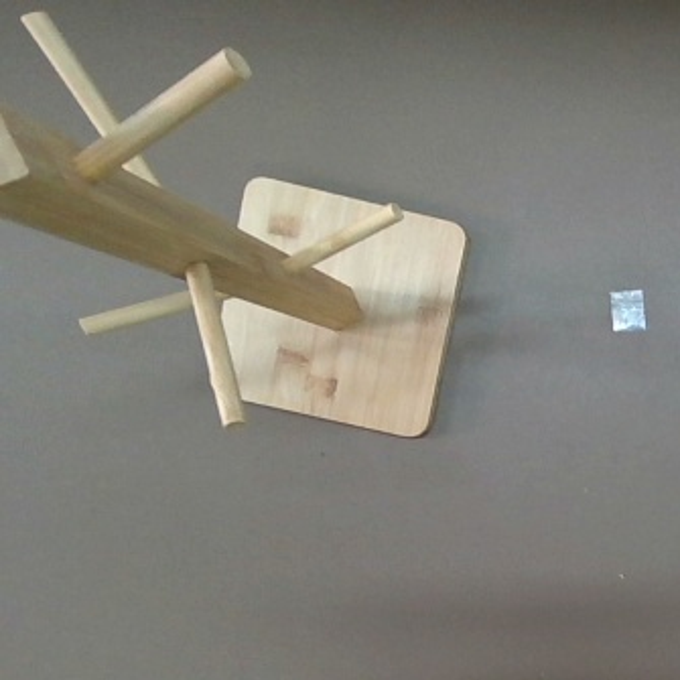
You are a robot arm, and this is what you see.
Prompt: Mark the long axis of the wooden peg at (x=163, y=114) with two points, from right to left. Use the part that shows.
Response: (x=242, y=58) and (x=80, y=173)

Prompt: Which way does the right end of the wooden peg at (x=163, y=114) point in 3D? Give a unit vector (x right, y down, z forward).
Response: [0.71, -0.39, -0.59]

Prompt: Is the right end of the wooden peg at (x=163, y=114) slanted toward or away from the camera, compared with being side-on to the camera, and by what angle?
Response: toward by 37 degrees

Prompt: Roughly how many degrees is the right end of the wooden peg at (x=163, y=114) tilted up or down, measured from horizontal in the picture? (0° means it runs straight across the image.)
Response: up by 35 degrees

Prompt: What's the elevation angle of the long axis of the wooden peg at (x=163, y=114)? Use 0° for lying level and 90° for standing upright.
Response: 21 degrees

